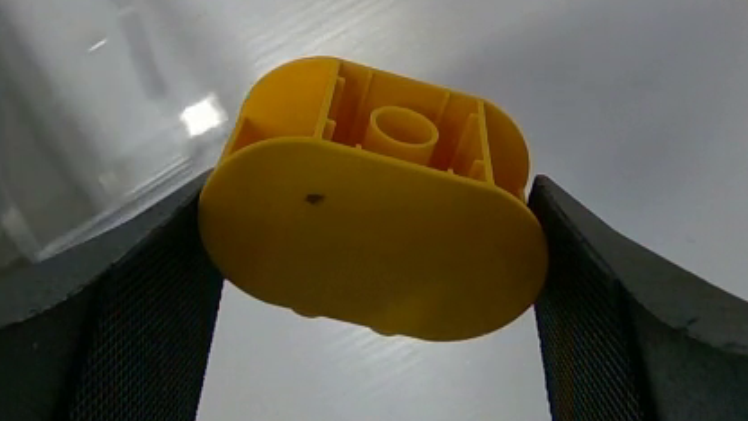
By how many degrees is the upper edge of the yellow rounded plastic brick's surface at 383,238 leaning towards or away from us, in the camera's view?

32 deg towards

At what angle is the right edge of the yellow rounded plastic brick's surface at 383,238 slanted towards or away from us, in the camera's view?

7 deg towards

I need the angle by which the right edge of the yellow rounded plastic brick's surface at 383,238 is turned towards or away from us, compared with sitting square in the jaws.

3 deg towards

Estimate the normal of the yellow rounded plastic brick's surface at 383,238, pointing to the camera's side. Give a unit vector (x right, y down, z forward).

x=-0.11, y=0.50, z=-0.86

